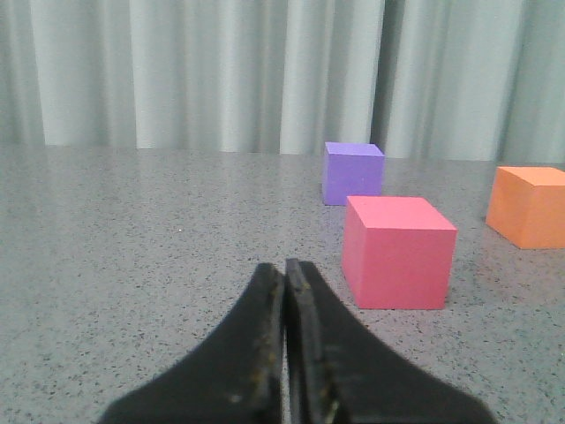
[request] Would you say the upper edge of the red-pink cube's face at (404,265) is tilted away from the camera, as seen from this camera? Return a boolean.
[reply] false
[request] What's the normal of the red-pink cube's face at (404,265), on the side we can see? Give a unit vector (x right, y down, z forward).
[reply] [0.03, 0.37, -0.93]
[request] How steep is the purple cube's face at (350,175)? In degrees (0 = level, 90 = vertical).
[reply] 89°
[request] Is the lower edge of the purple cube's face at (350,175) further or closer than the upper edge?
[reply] further
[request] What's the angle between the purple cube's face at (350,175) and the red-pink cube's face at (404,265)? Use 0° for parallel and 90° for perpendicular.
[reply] 2°
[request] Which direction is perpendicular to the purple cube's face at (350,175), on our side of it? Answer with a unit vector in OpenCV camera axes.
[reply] [-0.01, 0.38, -0.93]
